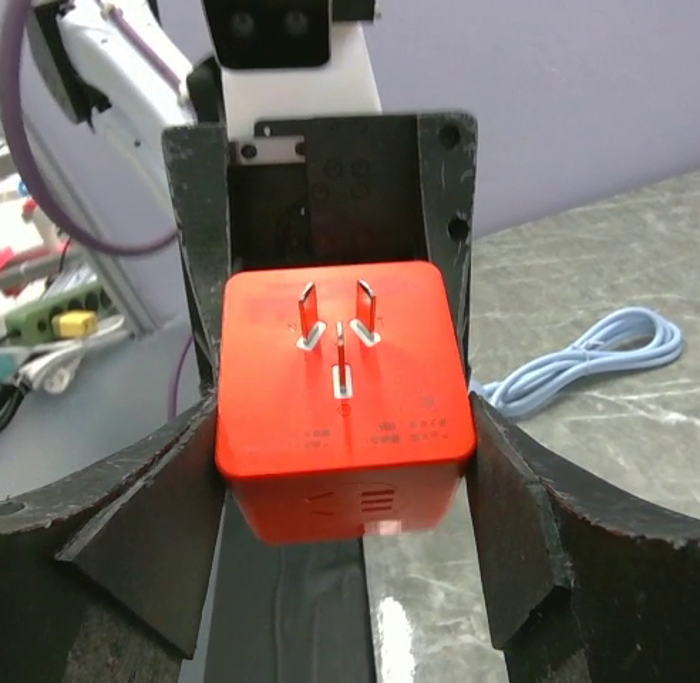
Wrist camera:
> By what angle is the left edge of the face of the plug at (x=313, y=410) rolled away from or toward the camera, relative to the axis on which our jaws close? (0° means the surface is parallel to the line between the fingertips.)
0°.
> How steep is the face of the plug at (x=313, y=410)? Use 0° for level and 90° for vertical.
27°.
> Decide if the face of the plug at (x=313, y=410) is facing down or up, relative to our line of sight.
Up.
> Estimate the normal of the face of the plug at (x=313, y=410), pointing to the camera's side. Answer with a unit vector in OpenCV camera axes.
(-0.03, -0.54, -0.84)
